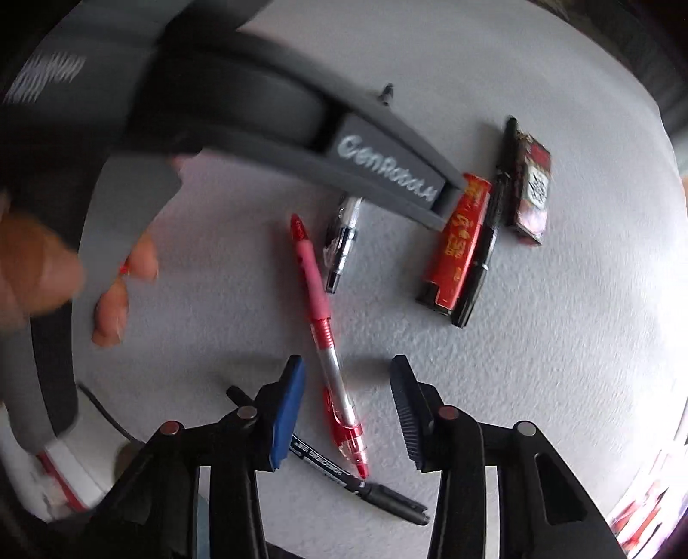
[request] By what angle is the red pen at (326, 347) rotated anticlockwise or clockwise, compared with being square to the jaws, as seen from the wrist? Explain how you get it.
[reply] Ends: upper (299, 213); lower (359, 479)
Axis, lower to upper (right, down, forward): x=-0.21, y=-0.97, z=0.12
Fingers: x=0.01, y=-0.20, z=0.98
Result: anticlockwise by 13 degrees
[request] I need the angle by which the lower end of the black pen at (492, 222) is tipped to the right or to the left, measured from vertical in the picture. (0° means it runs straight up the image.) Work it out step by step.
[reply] Ends: lower (457, 326); upper (513, 117)
Result: left by 15 degrees
